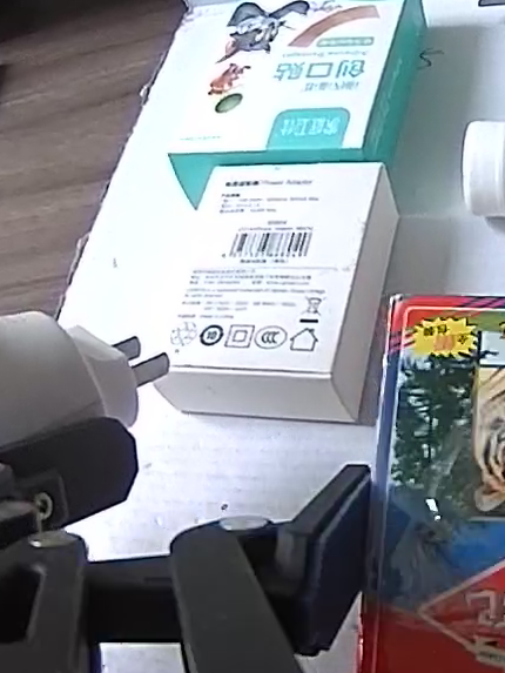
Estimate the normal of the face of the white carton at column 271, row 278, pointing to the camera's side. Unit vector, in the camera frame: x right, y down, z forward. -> x=-0.33, y=-0.55, z=-0.76
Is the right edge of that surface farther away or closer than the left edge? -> closer
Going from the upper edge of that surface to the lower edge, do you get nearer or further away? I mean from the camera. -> nearer
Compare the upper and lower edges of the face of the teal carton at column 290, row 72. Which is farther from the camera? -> the upper edge
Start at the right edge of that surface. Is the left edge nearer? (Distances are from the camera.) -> no
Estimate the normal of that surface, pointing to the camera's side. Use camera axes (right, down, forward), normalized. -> x=-0.32, y=-0.54, z=-0.78
